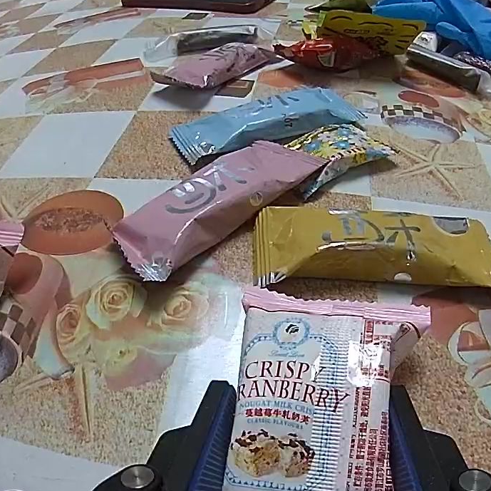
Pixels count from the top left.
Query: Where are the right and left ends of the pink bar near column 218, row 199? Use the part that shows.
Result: column 313, row 143 and column 126, row 260
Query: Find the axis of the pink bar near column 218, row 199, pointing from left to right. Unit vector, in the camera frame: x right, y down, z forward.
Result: (0.71, -0.52, 0.47)
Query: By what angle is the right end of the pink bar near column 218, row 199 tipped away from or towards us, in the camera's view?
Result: Away by 31 deg.
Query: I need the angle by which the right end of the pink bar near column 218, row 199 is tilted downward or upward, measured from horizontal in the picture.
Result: Up by 32 deg.
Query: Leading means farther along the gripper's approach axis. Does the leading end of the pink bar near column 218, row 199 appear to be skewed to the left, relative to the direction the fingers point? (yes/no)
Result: No.
